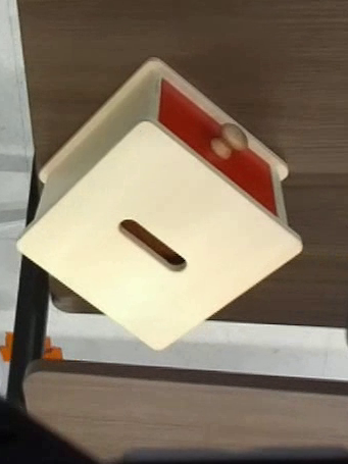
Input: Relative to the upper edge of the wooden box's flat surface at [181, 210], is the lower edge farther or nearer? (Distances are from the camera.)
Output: Farther
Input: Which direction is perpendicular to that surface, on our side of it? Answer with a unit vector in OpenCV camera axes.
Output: [-0.08, 0.59, -0.80]
